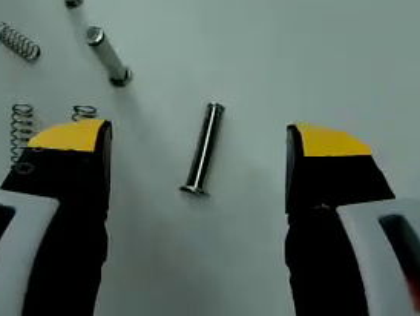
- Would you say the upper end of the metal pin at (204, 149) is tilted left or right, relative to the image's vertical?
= right
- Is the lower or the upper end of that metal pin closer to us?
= the lower end
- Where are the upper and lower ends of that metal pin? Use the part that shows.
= (216, 103) and (191, 194)
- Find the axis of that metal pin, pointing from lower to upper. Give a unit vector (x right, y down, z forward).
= x=0.24, y=-0.96, z=0.13
